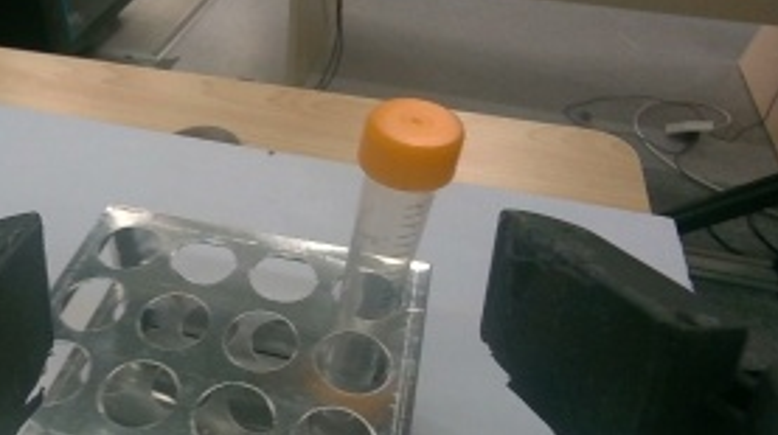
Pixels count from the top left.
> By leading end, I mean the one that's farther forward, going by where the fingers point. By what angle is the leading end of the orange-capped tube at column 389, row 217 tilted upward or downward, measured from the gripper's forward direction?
downward by 61°
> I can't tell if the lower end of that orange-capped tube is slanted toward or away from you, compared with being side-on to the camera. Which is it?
away from me
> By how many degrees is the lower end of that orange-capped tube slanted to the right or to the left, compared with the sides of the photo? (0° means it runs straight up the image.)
to the left by 14°
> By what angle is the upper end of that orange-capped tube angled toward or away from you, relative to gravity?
toward me by 1°
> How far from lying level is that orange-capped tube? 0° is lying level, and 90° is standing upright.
89°
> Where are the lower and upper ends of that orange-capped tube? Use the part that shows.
column 362, row 330 and column 418, row 99
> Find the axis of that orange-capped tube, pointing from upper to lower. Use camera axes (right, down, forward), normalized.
(-0.17, 0.72, 0.67)
